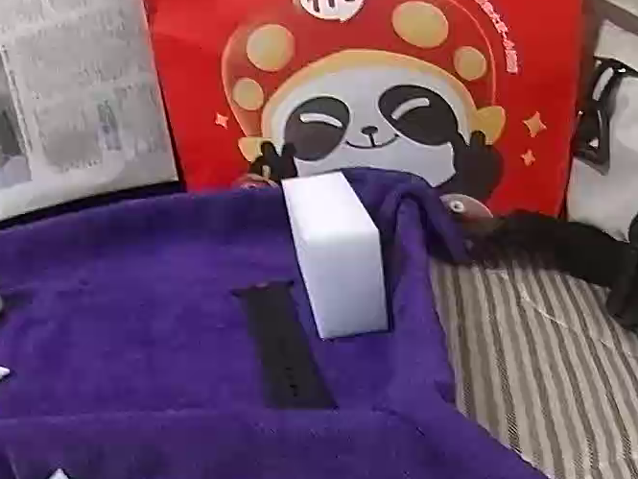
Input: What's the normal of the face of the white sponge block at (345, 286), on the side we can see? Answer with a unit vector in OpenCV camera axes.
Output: (0.04, 0.42, -0.91)
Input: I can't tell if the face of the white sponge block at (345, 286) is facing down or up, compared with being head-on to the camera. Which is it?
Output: Down.
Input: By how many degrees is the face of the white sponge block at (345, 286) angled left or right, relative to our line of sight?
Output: Right by 4 degrees.
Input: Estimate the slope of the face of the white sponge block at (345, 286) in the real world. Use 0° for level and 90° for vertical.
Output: 89 degrees.
